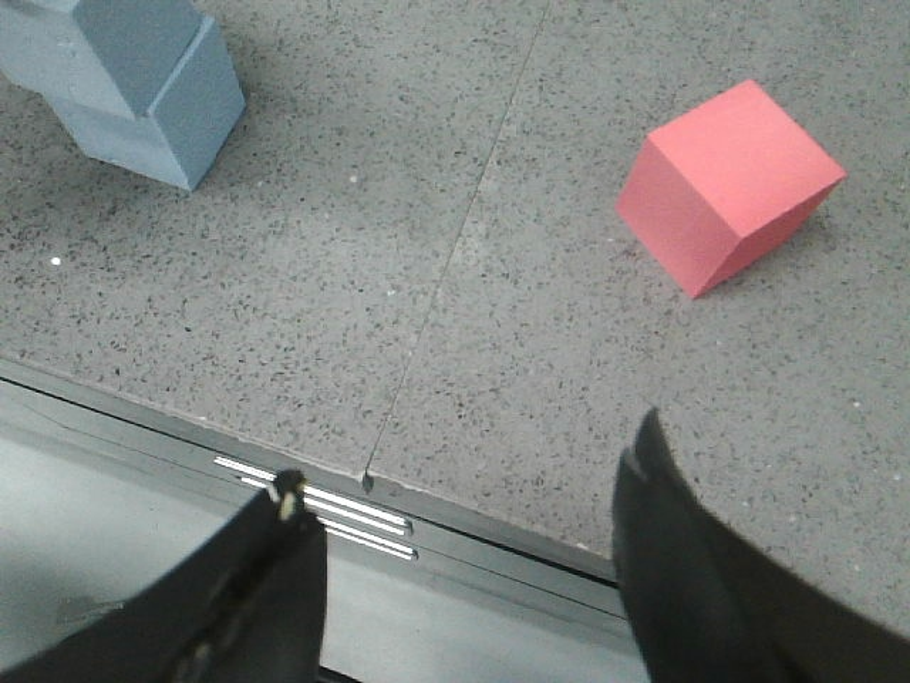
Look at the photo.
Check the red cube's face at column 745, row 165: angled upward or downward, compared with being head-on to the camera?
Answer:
Up.
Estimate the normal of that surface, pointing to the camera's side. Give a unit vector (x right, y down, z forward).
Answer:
(0.03, -0.37, -0.93)
